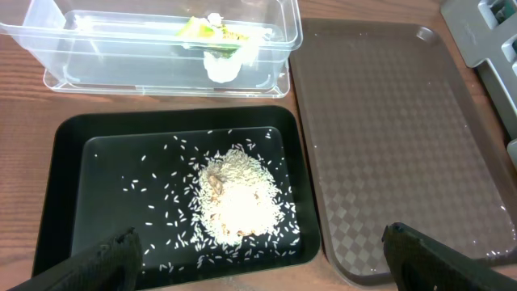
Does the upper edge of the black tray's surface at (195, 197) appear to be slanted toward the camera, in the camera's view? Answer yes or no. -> No.
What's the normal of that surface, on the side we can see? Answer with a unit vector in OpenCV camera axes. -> (0.14, -0.38, -0.91)
